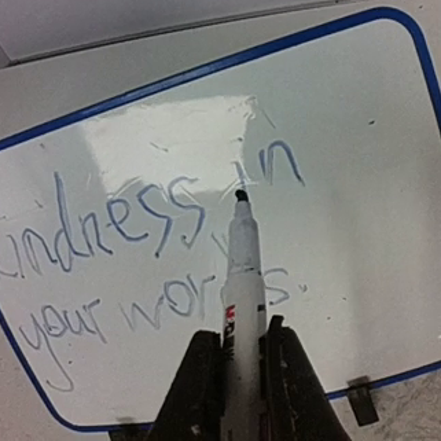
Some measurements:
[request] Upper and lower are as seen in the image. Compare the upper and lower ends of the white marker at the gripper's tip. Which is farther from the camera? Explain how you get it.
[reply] Ends: upper (246, 190); lower (243, 440)
Axis, lower to upper (right, down, forward): (0.05, -0.58, 0.81)
Result: the upper end
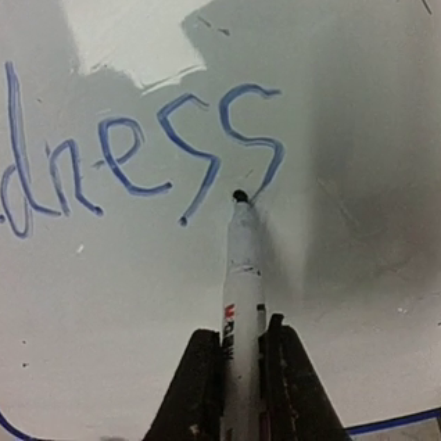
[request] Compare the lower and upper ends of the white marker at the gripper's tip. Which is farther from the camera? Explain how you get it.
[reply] Ends: upper (244, 190); lower (242, 440)
Axis, lower to upper (right, down, forward): (0.05, -0.45, 0.89)
Result: the upper end
